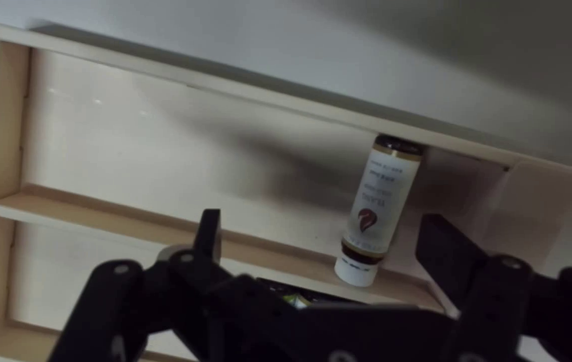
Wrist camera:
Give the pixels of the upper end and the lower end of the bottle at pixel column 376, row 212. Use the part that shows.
column 400, row 138 and column 353, row 285
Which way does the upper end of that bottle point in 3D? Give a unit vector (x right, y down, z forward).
(0.23, -0.94, -0.25)
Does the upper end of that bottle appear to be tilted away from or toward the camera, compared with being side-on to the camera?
Toward the camera
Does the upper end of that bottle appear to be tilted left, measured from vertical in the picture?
No
